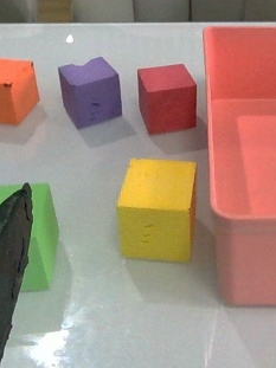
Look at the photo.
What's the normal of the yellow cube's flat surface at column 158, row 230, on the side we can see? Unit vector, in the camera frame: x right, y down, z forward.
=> x=-0.20, y=0.65, z=-0.73
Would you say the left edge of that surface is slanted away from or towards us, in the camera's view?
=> away
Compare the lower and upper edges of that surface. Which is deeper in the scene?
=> lower
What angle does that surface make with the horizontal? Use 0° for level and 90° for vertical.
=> 90 degrees
